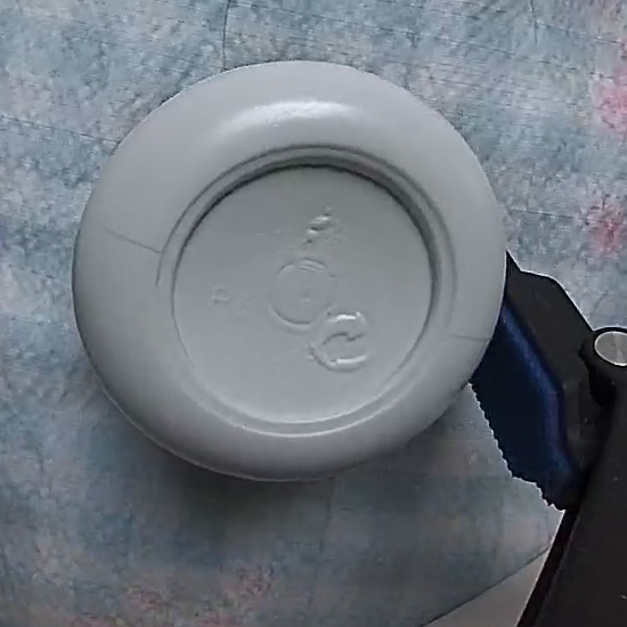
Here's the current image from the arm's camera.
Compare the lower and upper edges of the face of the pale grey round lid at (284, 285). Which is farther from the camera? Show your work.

Normal (right, down, forward): x=0.20, y=0.25, z=-0.95
Result: the lower edge

